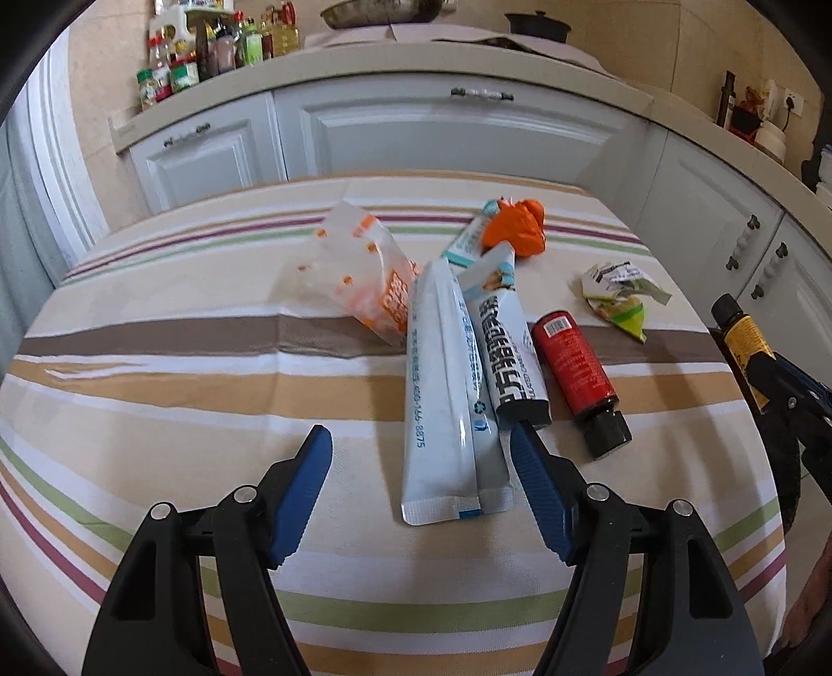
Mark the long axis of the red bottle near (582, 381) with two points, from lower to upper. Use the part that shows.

(614, 449) and (545, 315)

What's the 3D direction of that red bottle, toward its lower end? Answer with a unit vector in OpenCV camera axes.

[0.24, 0.78, -0.58]

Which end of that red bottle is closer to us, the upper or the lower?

lower

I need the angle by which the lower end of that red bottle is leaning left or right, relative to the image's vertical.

27 deg right

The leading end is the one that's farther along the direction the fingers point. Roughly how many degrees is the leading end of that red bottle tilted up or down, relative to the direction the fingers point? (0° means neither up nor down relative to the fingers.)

40 deg up

